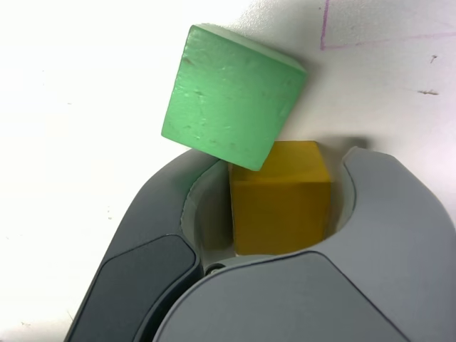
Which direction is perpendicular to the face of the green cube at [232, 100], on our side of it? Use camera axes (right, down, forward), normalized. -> [-0.05, 0.47, -0.88]
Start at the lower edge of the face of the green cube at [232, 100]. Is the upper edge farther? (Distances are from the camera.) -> nope
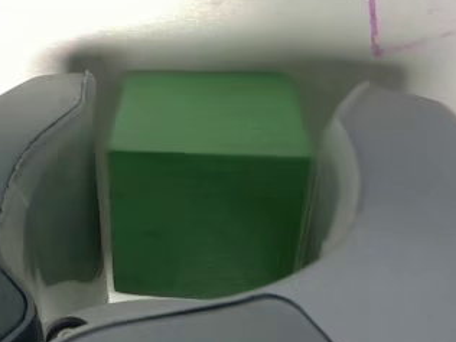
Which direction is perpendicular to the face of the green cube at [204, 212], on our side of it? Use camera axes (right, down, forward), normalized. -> [0.05, 0.46, -0.89]
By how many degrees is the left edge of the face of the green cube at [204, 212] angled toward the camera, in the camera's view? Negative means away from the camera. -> 1
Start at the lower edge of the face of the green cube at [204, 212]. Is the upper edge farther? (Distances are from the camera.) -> nope
